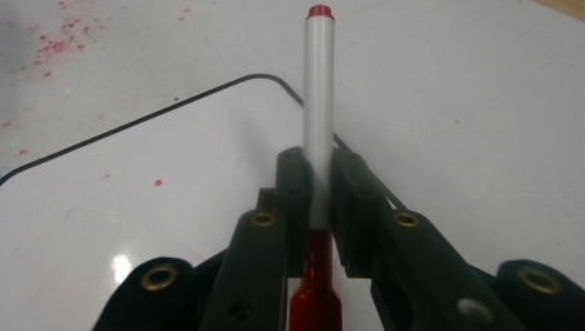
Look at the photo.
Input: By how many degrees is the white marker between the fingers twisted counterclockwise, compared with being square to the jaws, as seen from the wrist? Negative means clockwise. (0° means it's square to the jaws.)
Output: 2
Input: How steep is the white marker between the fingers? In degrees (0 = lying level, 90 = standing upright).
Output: 41°
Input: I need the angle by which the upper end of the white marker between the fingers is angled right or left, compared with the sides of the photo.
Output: 1° left
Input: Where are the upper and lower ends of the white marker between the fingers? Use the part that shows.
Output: (317, 6) and (321, 228)
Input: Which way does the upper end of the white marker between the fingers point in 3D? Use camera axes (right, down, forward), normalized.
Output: [-0.03, -1.00, -0.09]
